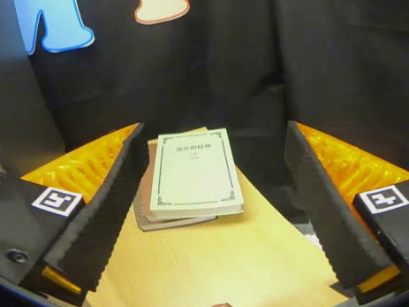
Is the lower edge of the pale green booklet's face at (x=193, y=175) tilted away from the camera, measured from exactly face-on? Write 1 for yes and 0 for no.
0
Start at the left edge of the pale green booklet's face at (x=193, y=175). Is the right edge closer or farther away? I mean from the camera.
Closer
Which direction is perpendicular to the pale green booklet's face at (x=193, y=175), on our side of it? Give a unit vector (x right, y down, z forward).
(-0.21, -0.66, -0.72)
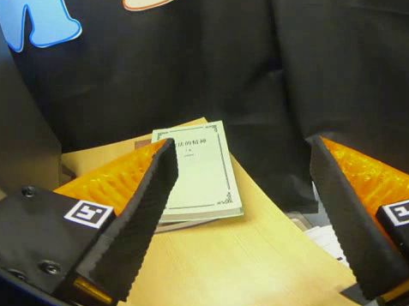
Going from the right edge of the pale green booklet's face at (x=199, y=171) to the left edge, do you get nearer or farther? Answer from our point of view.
Farther
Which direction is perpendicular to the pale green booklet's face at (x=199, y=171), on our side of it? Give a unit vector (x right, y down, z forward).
(-0.30, -0.59, -0.75)
